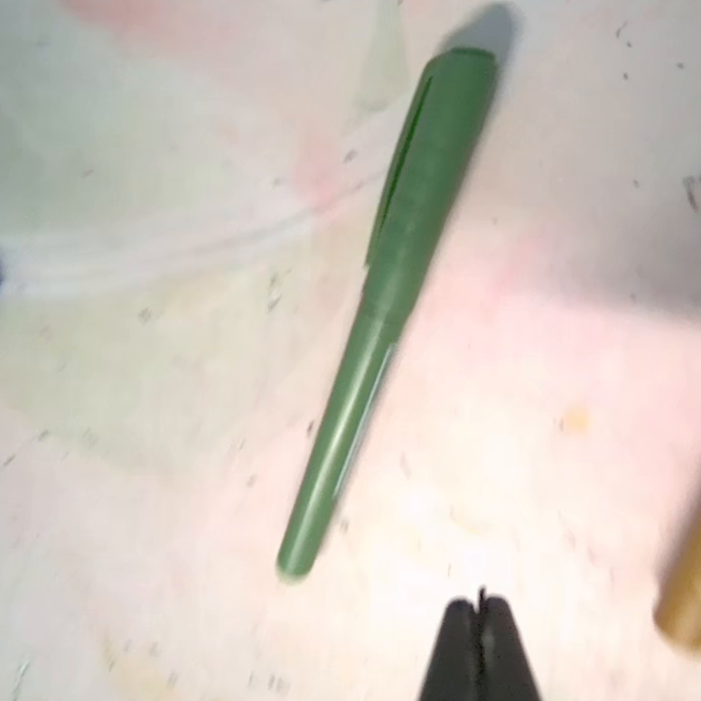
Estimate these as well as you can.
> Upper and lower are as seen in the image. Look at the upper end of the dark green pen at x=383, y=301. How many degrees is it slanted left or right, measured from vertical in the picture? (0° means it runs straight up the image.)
18 degrees right.
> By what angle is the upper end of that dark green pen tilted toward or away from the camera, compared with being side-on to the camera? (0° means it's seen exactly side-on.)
26 degrees toward.
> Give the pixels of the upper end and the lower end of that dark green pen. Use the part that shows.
x=467, y=43 and x=293, y=579
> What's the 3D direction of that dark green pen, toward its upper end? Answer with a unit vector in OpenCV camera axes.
(0.28, -0.85, -0.44)
